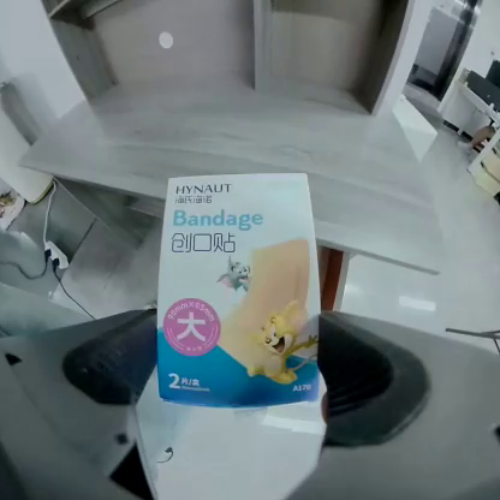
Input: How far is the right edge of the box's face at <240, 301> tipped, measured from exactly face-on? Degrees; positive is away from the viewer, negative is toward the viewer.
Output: 4
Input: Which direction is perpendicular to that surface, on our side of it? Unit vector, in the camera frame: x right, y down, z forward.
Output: x=0.11, y=-0.17, z=-0.98
